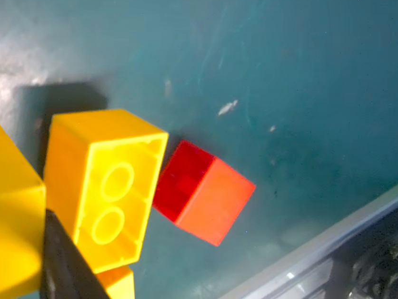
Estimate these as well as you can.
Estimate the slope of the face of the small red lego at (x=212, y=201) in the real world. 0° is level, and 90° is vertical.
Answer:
2 deg
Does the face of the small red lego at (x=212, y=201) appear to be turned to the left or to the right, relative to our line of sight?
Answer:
to the right
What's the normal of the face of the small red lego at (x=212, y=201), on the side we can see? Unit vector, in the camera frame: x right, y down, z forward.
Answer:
[0.75, 0.44, -0.49]
